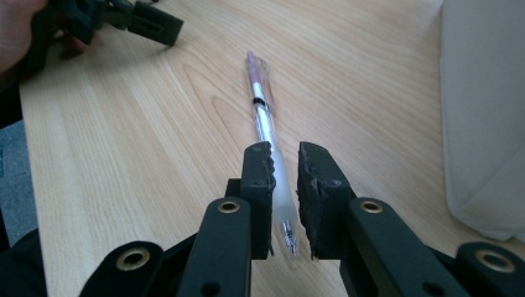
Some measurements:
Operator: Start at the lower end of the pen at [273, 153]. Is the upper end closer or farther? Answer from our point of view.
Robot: farther
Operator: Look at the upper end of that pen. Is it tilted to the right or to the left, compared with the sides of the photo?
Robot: to the left
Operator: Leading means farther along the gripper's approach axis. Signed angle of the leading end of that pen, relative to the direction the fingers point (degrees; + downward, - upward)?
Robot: -38
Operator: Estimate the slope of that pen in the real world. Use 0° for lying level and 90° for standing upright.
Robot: 2 deg
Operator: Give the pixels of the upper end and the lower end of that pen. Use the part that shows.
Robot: [253, 51] and [294, 256]
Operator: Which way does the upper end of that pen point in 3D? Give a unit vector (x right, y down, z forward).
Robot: x=-0.14, y=-0.82, z=0.56
